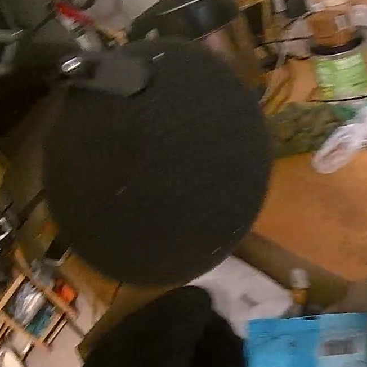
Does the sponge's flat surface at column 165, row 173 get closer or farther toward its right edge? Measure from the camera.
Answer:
Closer.
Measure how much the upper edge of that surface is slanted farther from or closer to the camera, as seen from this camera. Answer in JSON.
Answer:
{"direction": "farther", "degrees": 7}
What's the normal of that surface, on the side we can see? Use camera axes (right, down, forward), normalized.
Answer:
[-0.13, -0.10, -0.99]
